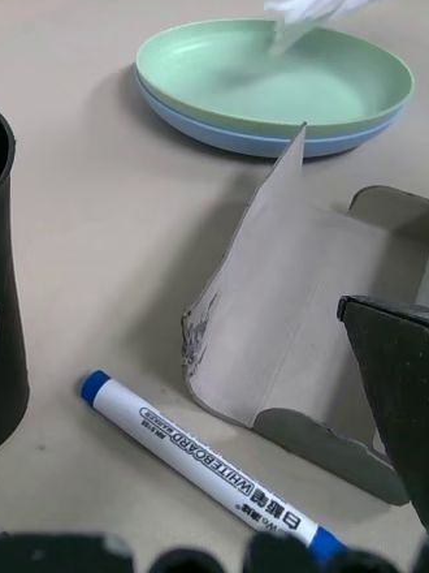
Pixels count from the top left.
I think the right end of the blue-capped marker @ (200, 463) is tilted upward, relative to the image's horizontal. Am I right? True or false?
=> False.
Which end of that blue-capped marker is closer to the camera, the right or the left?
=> The right end.
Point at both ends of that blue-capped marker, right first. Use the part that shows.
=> (338, 560) and (83, 381)
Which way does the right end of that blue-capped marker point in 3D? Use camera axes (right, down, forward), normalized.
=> (0.85, 0.45, -0.27)
